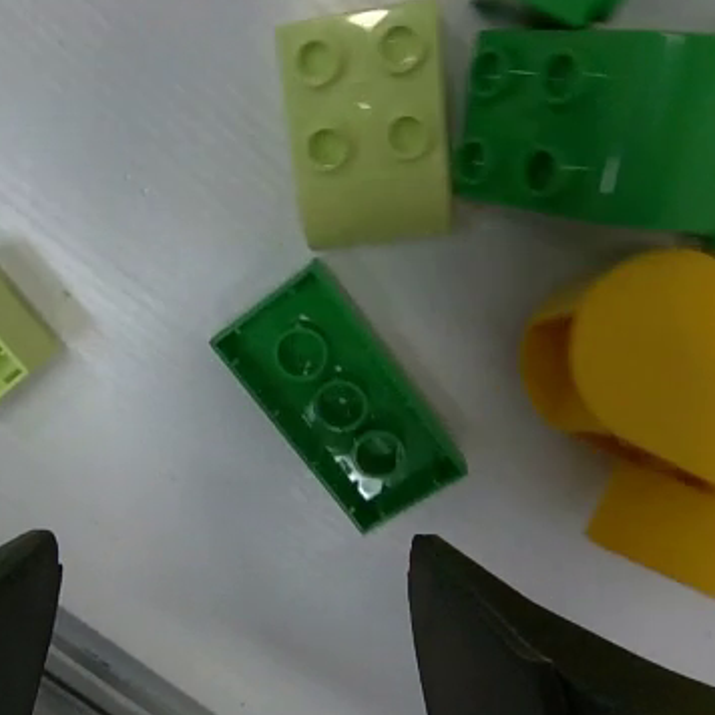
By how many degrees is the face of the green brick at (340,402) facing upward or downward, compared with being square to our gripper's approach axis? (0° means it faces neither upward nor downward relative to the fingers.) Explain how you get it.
Normal (right, down, forward): [-0.03, 0.25, -0.97]
Fingers: [-0.08, -0.69, 0.72]
Result: upward by 29 degrees
